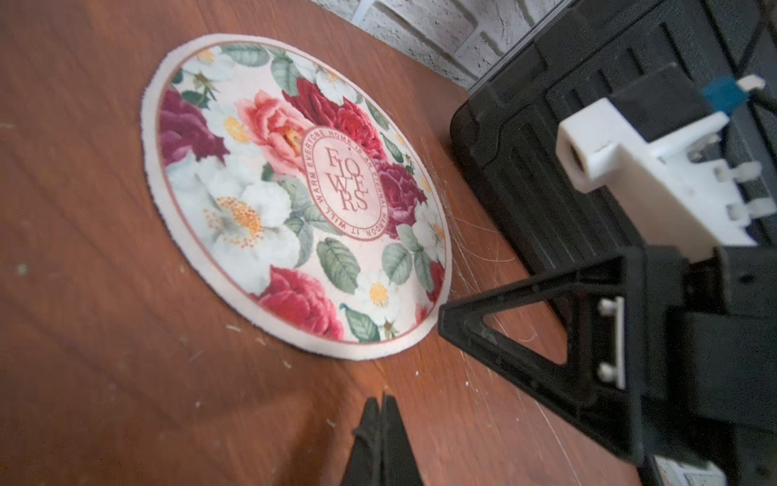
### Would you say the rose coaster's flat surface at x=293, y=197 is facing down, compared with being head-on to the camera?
Nope.

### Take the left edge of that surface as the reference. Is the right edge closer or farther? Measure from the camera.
Farther.

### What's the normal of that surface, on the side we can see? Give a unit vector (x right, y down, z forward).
(0.65, -0.41, -0.64)

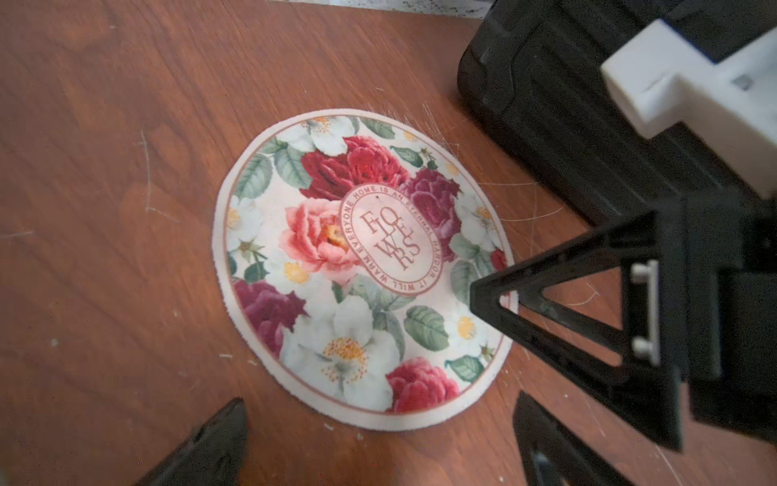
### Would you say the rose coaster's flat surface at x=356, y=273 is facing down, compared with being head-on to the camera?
Nope.

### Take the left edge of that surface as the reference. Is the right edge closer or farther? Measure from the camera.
Farther.

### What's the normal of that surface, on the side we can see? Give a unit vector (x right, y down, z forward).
(0.41, -0.43, -0.81)

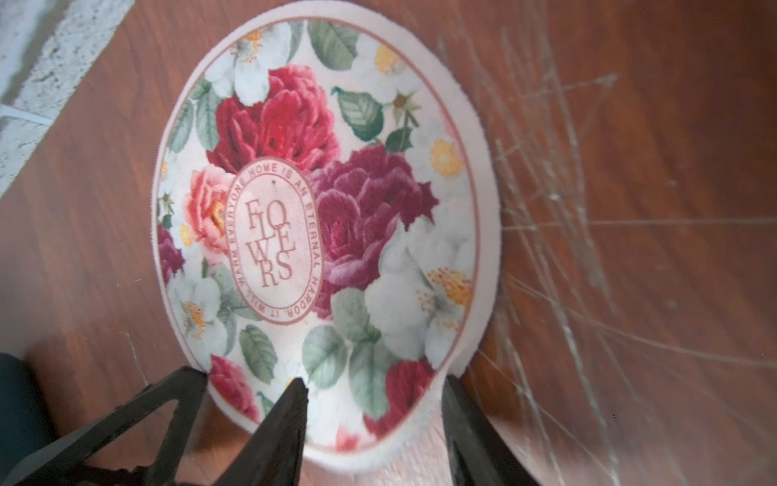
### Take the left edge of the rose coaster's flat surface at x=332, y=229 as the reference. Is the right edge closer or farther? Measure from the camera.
Closer.

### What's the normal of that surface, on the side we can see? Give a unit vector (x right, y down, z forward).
(-0.35, 0.10, -0.93)

